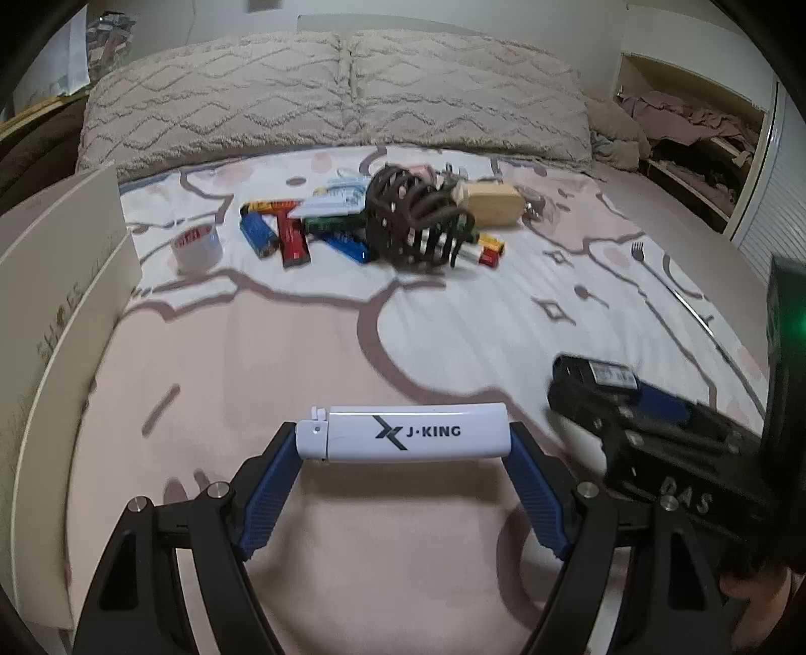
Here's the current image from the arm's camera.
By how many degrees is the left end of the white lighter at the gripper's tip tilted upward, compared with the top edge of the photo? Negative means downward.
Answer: -2
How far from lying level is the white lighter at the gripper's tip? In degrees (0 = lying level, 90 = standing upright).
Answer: 5°
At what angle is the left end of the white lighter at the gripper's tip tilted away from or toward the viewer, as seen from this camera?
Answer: 0°
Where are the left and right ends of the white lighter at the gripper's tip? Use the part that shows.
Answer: (x=295, y=434) and (x=510, y=428)
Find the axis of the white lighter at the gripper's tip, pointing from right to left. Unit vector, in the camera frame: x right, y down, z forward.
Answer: (-1.00, 0.03, -0.01)
